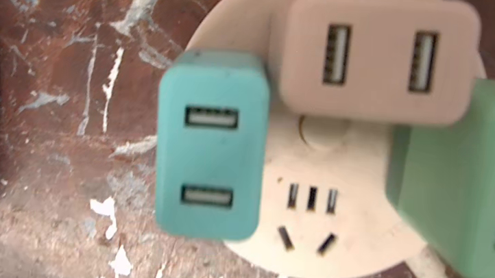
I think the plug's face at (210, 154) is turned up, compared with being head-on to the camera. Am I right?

no

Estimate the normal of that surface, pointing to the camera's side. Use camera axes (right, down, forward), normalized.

x=-0.01, y=0.26, z=-0.97

